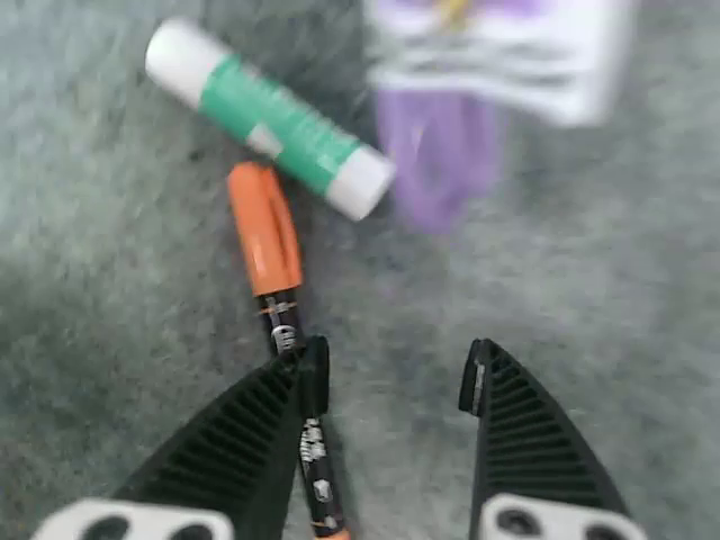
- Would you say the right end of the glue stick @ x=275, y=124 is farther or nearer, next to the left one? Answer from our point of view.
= nearer
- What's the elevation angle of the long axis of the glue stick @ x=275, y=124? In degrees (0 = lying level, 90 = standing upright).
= 0 deg
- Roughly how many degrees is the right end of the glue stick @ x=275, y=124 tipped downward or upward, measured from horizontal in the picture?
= down by 35 deg
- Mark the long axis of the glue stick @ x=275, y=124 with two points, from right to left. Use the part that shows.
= x=379, y=198 and x=153, y=37
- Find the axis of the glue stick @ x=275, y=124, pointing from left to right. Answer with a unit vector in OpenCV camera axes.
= x=0.81, y=0.58, z=-0.08
